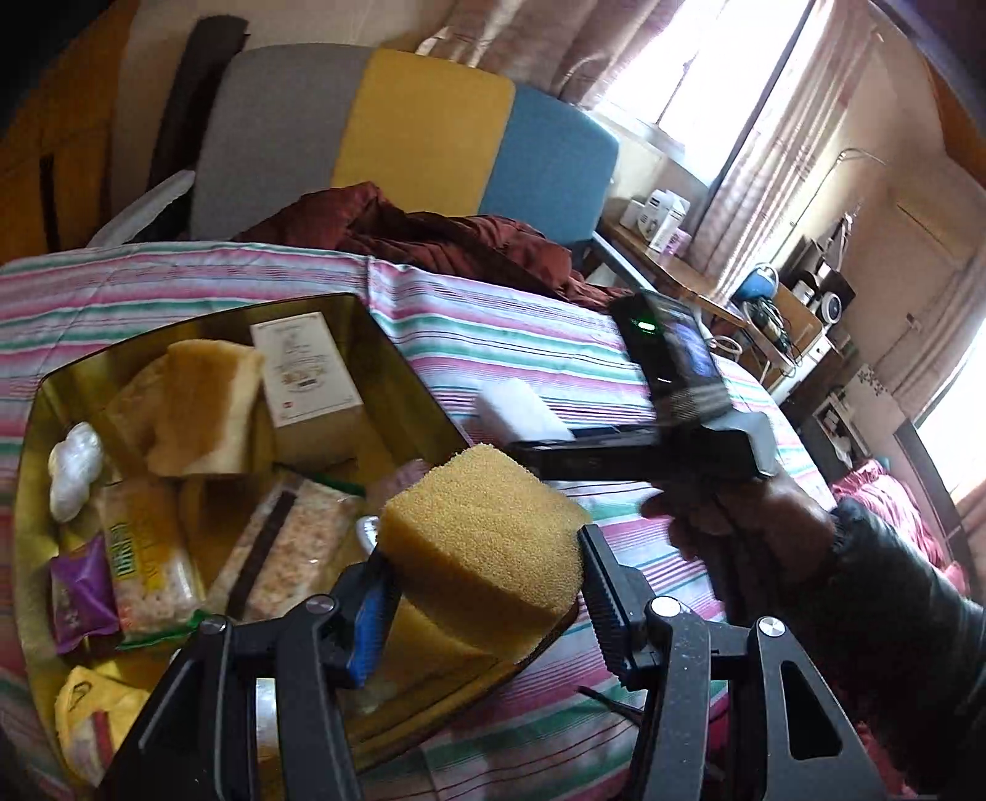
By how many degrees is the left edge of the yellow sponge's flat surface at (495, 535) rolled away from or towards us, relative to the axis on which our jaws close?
Towards by 21°.
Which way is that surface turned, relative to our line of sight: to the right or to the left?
Right.
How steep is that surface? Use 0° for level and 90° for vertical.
13°.
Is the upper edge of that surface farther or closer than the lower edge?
Farther.
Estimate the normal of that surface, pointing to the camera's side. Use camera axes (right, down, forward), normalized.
(0.37, -0.81, -0.45)
